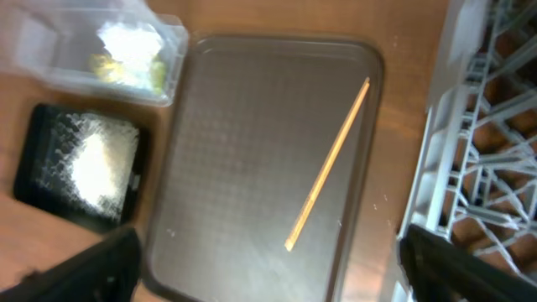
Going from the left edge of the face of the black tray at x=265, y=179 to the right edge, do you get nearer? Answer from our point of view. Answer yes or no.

Yes

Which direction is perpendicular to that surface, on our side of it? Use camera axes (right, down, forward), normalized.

[-0.32, -0.11, -0.94]

